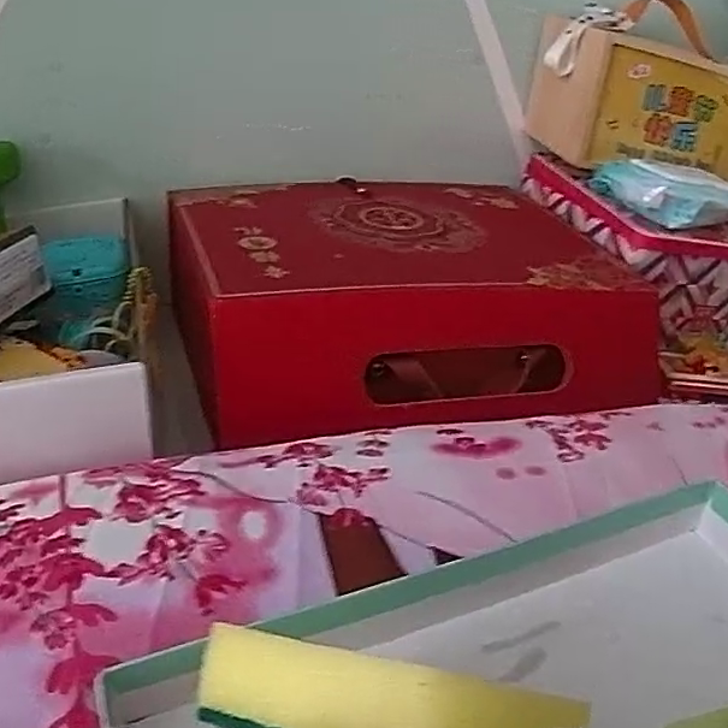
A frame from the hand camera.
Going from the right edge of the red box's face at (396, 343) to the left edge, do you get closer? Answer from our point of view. Yes
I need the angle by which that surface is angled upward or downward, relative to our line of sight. Downward by 7 degrees
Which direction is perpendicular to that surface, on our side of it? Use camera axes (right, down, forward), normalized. (0.34, 0.14, -0.93)
